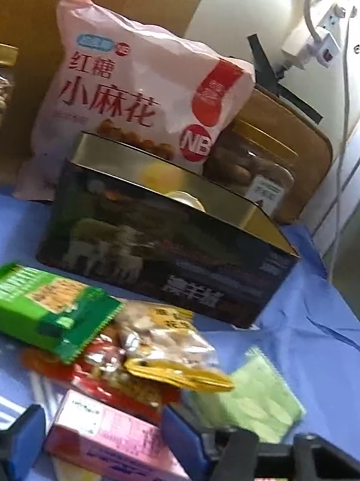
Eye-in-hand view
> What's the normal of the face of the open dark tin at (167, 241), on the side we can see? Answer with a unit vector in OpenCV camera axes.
[0.16, 0.45, -0.88]
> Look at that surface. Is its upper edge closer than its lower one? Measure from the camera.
Yes
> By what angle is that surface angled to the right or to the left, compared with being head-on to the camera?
Right by 8°
